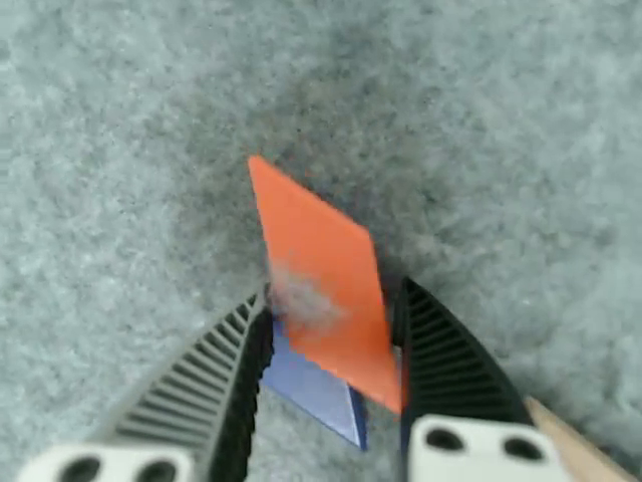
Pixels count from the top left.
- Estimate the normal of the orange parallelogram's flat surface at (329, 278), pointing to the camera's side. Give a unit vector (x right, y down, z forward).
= [-0.15, 0.33, -0.93]
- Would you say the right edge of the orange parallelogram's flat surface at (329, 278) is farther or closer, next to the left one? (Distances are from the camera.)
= Closer.
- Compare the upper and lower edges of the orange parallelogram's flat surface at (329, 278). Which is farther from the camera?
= Lower.
